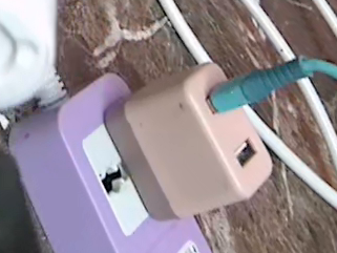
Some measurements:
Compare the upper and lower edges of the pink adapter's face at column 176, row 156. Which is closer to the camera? upper
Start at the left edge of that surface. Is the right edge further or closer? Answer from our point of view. closer
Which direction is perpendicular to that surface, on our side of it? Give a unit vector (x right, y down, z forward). [-0.52, 0.40, -0.75]
